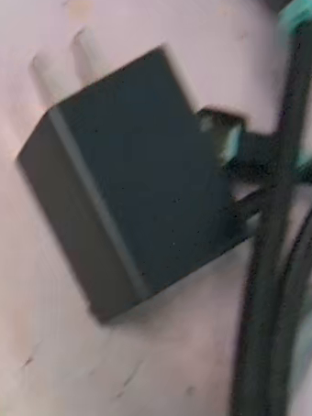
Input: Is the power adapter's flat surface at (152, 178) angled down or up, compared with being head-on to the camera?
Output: Up
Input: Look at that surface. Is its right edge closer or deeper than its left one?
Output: Deeper
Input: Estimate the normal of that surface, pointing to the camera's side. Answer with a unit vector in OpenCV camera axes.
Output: [0.48, -0.37, -0.80]
